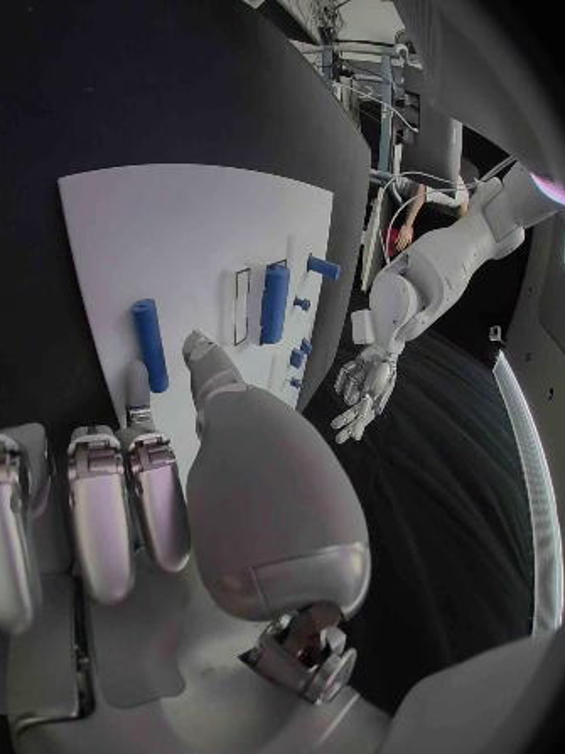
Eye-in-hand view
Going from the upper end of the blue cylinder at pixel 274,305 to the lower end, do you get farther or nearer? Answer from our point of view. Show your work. Ends: lower 269,345; upper 278,264
Axis, upper to lower (right, down, forward): x=-0.18, y=0.79, z=0.59
Result: Farther.
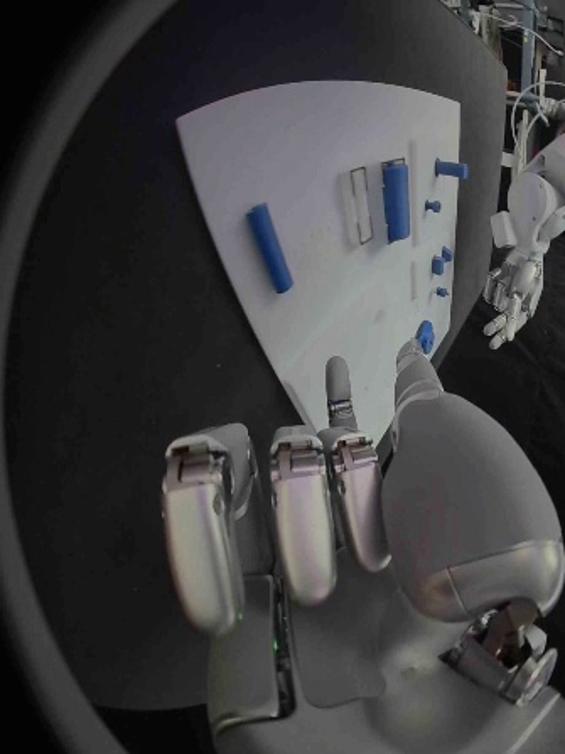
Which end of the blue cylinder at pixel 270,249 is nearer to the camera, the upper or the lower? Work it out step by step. Ends: upper 255,206; lower 285,291
Axis, lower to upper (right, down, forward): x=-0.45, y=-0.61, z=-0.65
Result: Upper.
